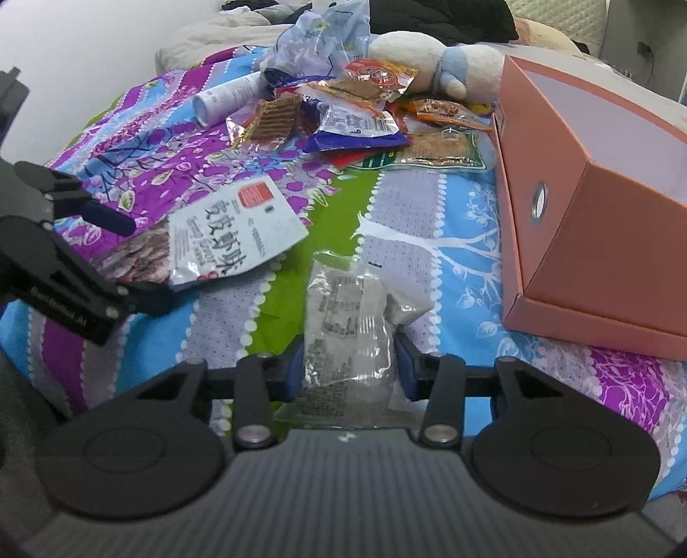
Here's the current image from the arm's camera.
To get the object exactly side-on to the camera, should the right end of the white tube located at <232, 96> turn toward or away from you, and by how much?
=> turn it toward me by 24°
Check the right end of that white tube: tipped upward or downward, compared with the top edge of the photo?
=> up
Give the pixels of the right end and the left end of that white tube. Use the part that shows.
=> <270, 78> and <194, 116>
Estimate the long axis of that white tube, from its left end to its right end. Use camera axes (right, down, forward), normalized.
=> [0.68, -0.64, 0.36]
